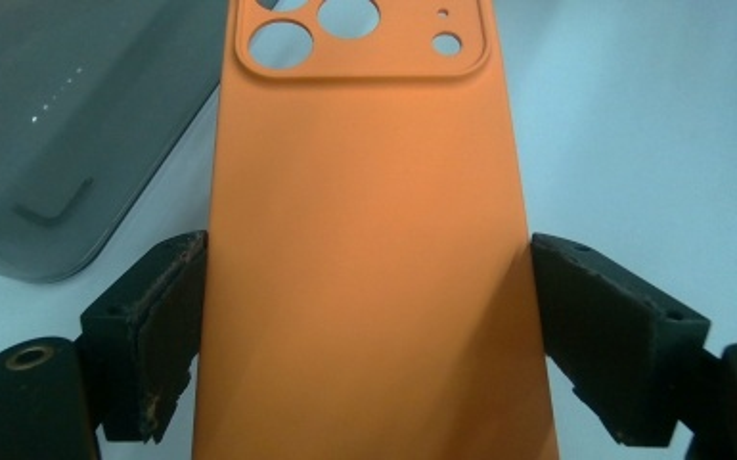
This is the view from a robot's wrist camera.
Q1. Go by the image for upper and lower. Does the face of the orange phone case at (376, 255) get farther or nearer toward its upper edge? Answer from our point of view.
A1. Farther

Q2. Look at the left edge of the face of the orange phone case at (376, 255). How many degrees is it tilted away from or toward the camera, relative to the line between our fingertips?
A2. Toward the camera by 1 degree

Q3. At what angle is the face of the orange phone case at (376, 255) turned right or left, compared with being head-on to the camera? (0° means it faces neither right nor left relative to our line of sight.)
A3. Right by 7 degrees

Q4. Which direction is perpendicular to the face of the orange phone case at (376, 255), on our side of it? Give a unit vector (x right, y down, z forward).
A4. (0.11, -0.26, -0.96)

